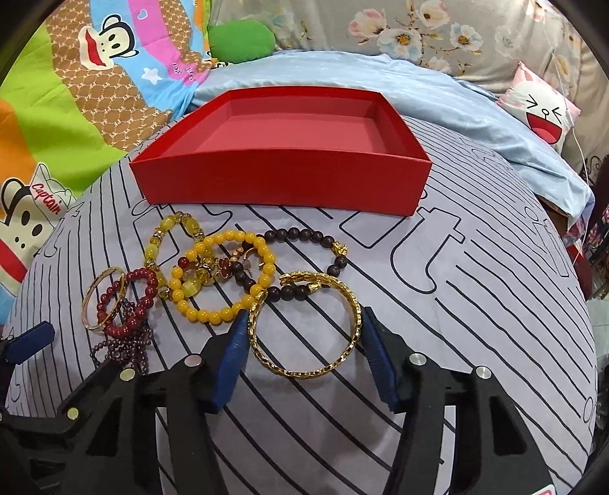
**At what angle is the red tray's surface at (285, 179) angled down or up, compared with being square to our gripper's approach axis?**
down by 39°

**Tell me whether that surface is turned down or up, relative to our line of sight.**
down

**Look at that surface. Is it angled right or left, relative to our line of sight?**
left

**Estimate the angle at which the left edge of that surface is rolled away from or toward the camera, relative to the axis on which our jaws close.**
away by 6°

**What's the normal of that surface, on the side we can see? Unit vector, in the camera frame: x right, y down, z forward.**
(-0.12, 0.78, -0.62)

